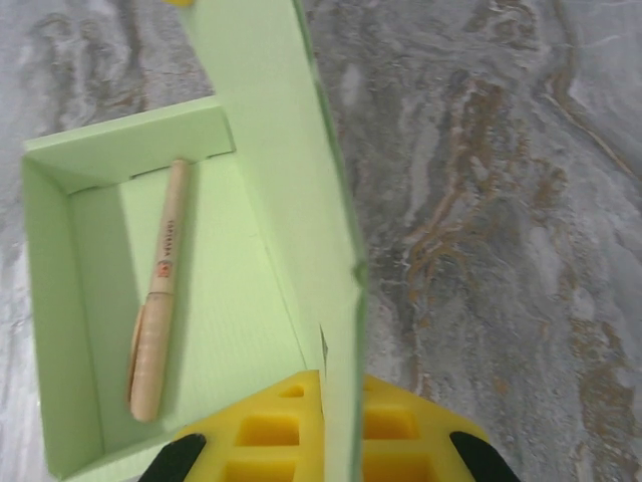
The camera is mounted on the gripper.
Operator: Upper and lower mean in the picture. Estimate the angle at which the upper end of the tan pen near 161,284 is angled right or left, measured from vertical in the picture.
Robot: 10° right.
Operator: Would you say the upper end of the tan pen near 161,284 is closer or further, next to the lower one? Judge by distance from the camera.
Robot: Further.
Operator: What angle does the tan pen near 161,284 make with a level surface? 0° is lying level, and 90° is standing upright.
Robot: 4°.
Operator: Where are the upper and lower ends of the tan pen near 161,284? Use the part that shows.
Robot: 182,160 and 138,421
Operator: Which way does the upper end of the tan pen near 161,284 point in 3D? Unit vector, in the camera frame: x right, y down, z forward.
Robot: (0.02, -0.93, 0.37)
